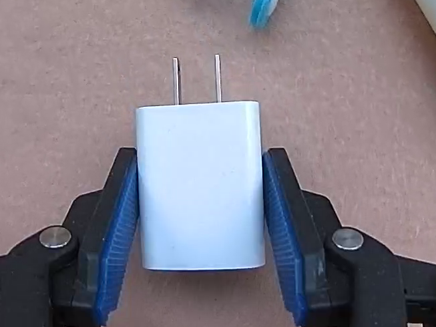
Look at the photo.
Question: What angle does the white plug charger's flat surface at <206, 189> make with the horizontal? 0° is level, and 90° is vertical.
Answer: 5°

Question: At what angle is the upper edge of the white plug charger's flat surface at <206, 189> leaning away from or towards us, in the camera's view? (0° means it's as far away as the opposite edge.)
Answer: towards us by 5°

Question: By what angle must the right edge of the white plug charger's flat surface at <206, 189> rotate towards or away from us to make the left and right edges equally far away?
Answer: turn it away from us by 5°

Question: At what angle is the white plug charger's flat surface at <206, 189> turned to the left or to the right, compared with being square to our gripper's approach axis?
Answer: to the left by 7°

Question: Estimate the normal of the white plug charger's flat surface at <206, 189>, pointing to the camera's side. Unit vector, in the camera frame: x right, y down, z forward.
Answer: (-0.06, 0.02, -1.00)

